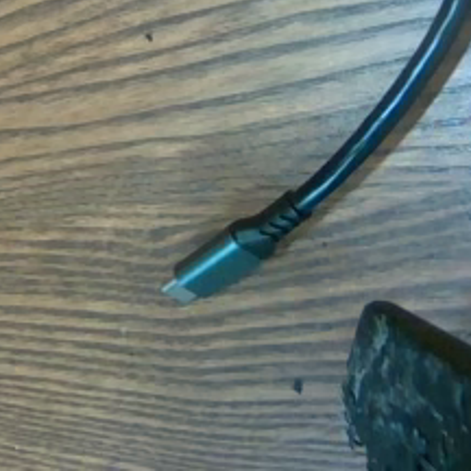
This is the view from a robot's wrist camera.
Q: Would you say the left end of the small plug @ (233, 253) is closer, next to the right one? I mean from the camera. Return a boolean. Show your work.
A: Ends: left (167, 298); right (300, 207)
Axis, right to left (right, down, forward): [-0.71, 0.52, 0.48]
Result: False
